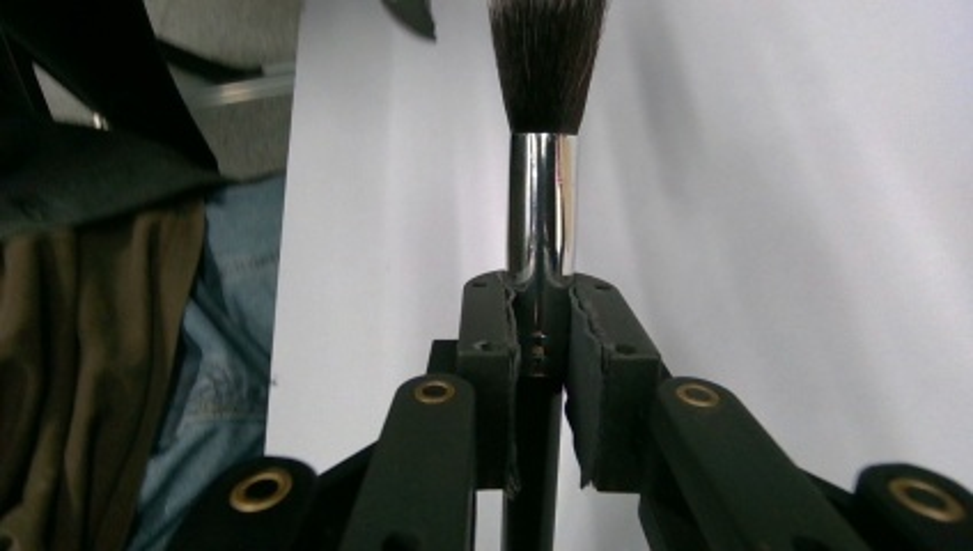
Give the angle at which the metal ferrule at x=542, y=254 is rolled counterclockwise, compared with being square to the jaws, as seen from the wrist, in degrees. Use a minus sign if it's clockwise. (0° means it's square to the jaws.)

-1

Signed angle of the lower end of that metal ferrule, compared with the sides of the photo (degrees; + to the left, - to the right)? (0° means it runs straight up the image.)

2

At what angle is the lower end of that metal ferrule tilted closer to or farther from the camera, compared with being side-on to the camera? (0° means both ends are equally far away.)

farther by 1°

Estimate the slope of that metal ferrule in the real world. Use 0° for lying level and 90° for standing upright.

29°

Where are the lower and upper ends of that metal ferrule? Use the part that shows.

x=538, y=373 and x=546, y=134

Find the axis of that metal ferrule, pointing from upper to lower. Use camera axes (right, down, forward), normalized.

x=-0.03, y=1.00, z=0.06

